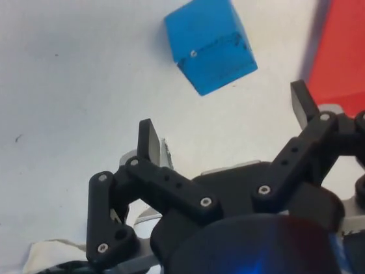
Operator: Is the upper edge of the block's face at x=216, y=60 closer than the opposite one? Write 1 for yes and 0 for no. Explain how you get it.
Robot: Normal (right, down, forward): x=0.17, y=0.79, z=-0.58
Result: 1
